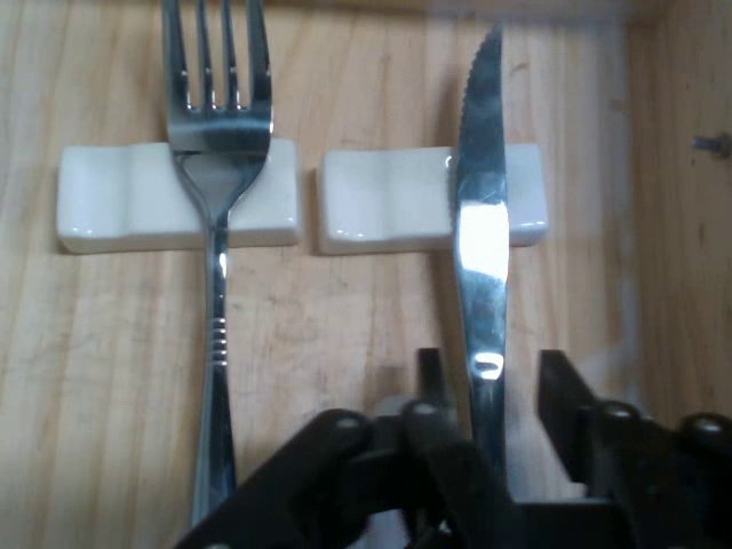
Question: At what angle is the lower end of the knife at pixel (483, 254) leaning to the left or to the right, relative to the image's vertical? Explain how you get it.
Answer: Ends: lower (488, 476); upper (480, 27)
Result: 1° to the right

